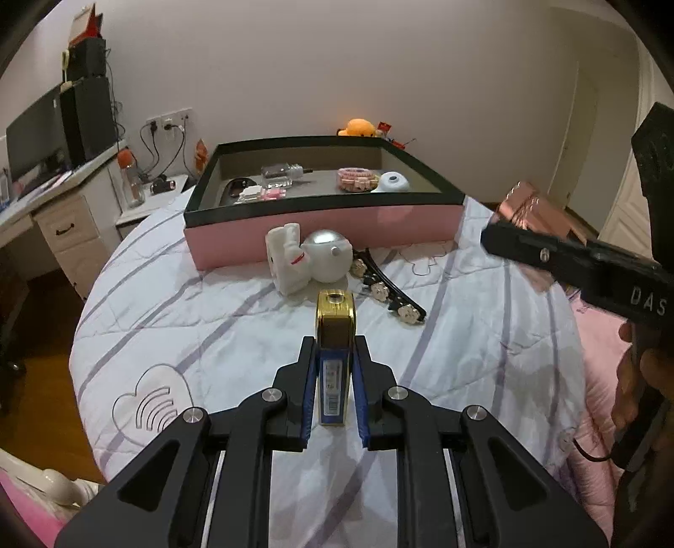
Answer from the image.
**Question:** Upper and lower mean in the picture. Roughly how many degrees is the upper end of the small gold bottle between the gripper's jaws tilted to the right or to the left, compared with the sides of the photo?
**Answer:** Right by 1 degree.

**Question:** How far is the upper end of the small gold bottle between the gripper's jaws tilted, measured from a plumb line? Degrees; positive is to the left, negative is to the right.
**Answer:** 7

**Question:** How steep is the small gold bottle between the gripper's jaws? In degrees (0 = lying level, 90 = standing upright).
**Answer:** 66 degrees.

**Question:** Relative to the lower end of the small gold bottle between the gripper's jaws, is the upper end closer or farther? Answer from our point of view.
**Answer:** Closer.

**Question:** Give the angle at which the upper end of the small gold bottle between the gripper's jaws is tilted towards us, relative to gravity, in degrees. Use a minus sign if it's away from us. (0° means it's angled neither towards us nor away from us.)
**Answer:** -23

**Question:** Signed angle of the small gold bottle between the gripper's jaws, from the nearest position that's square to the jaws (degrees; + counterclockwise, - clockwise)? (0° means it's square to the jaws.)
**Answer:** 0

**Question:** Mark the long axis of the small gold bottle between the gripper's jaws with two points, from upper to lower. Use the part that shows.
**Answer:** (335, 290) and (333, 426)

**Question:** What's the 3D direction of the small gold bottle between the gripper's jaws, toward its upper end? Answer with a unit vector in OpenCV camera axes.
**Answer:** [0.01, -0.95, -0.30]

